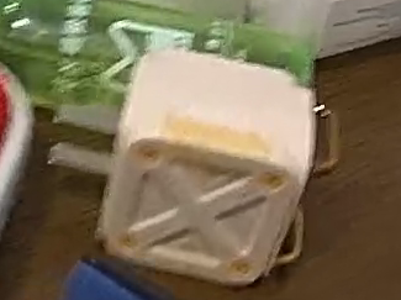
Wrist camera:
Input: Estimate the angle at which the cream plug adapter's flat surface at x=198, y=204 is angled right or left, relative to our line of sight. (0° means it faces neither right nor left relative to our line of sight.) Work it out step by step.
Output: Normal (right, down, forward): x=-0.10, y=0.63, z=-0.77
Result: 9 degrees left
